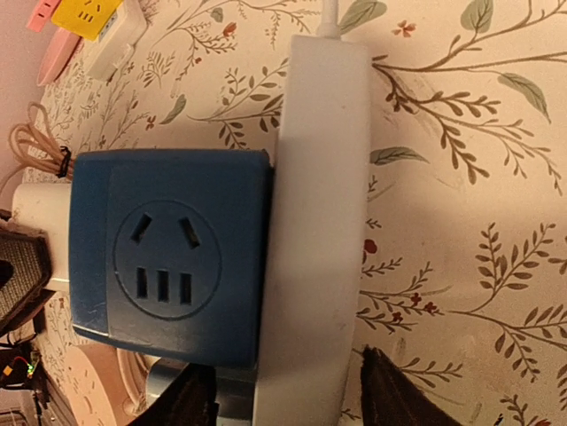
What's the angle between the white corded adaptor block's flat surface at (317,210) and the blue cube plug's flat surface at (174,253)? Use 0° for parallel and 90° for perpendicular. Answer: 6 deg.
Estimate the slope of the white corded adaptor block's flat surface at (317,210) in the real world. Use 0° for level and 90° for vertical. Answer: 33 deg.
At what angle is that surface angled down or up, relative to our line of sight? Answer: Up by 8 deg.
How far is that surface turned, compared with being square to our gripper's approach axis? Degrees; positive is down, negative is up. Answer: -33
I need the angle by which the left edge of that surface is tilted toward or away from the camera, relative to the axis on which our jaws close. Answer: Toward the camera by 3 deg.
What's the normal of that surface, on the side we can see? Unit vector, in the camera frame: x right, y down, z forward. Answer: x=0.05, y=-0.12, z=-0.99
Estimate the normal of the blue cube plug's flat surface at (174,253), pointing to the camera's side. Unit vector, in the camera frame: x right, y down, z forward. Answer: x=-0.04, y=-0.05, z=-1.00
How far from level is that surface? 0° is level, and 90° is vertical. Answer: 28 deg.
